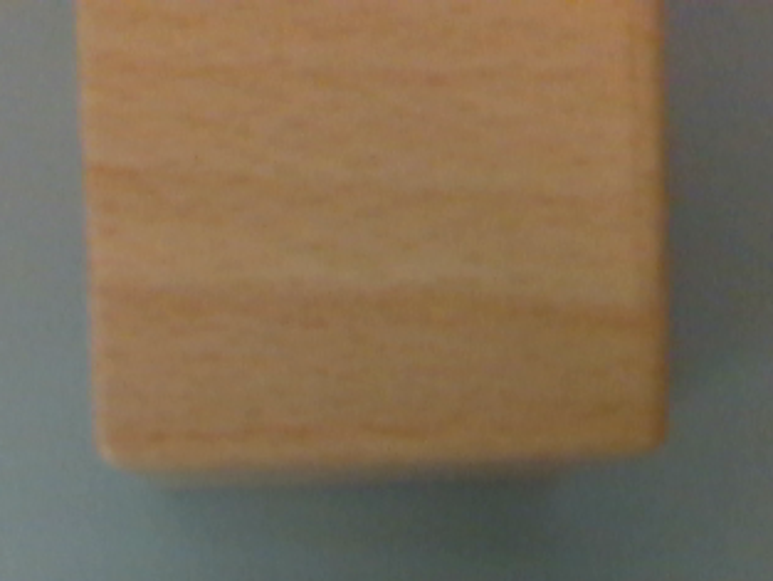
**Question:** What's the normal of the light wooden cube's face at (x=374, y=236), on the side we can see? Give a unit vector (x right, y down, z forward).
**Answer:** x=0.06, y=-0.14, z=-0.99

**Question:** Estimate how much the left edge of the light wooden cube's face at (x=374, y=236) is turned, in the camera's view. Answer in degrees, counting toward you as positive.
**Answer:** 3

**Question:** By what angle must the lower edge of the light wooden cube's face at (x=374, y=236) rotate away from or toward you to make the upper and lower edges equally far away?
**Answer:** Turn it 10 degrees away from me

